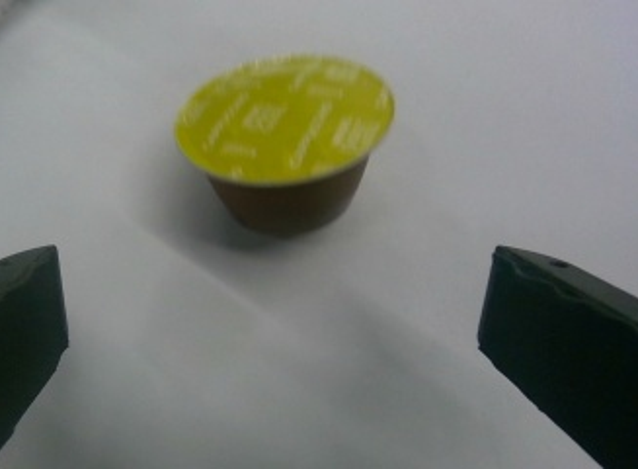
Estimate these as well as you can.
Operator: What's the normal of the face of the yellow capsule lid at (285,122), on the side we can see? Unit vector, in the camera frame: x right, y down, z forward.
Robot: (0.00, -0.62, -0.79)
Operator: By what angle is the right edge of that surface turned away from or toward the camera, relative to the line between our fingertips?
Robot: 9° toward
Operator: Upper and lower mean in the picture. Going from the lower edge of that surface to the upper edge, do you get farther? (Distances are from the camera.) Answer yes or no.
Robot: yes
